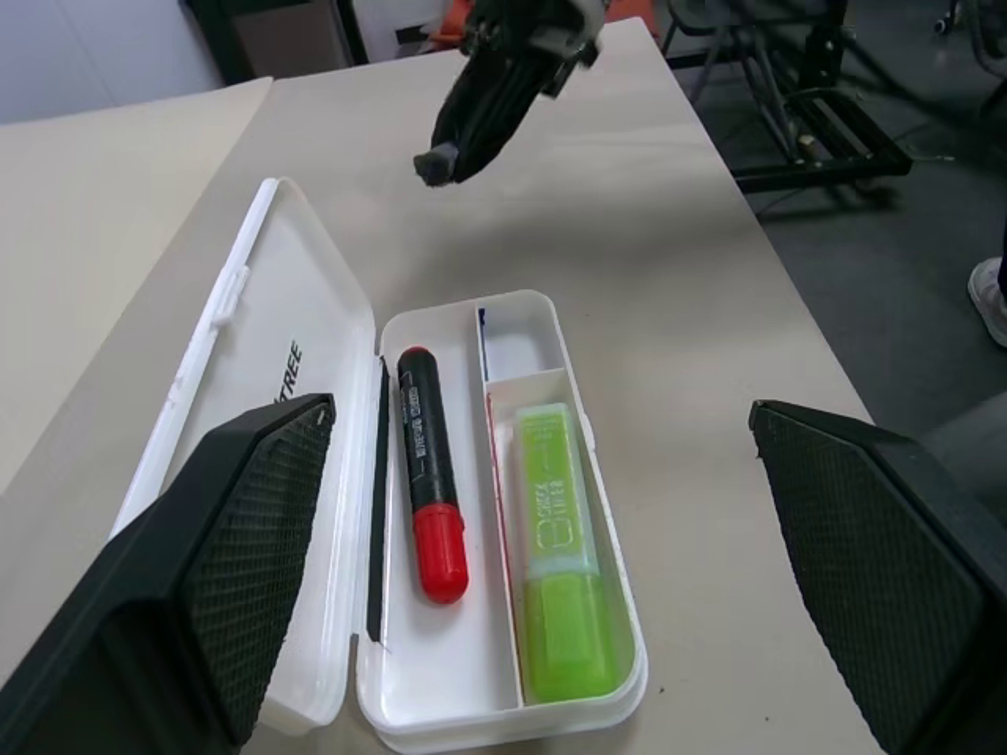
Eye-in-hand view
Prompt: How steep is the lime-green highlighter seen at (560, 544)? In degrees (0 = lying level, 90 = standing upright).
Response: 1 degree

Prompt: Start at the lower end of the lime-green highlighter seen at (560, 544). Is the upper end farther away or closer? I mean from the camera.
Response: Farther away

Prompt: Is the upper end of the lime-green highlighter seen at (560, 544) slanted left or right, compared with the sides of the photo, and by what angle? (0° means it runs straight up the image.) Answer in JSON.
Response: {"direction": "left", "degrees": 6}

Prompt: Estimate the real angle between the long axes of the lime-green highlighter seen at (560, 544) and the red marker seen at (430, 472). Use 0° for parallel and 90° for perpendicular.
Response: 8 degrees

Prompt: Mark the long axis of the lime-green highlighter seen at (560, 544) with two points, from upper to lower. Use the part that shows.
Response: (545, 404) and (577, 700)

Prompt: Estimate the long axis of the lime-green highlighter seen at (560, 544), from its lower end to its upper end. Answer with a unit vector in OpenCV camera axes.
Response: [-0.03, -0.68, 0.73]

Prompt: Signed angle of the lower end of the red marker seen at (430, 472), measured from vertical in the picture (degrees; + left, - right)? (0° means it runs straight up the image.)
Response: -7

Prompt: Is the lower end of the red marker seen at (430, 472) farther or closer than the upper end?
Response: Closer

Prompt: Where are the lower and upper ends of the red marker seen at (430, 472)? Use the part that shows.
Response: (446, 603) and (415, 347)

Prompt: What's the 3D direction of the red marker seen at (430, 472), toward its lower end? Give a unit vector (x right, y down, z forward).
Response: [0.18, 0.69, -0.71]

